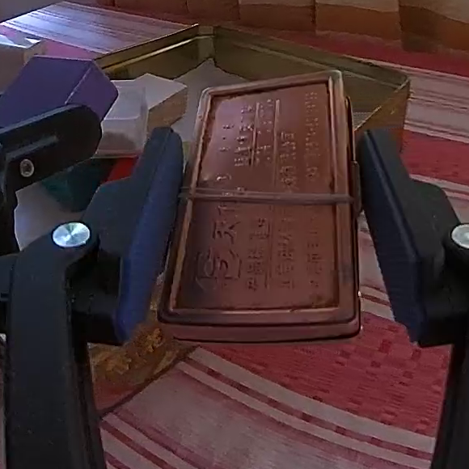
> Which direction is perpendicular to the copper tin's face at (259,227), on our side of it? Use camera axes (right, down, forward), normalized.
(-0.22, -0.50, -0.84)
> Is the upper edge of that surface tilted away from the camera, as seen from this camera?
yep
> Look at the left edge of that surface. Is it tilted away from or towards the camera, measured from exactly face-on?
away from the camera
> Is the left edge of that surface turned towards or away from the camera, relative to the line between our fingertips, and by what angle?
away from the camera by 10°
